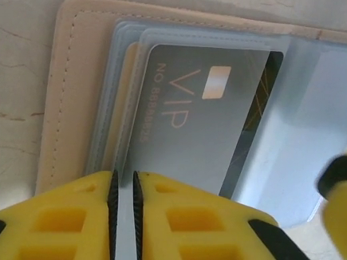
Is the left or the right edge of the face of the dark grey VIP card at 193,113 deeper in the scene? the right edge
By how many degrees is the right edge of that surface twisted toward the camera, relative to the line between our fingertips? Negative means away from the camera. -24
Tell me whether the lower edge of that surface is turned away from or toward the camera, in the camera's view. away
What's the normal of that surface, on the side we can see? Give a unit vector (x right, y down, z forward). x=0.53, y=0.52, z=-0.67
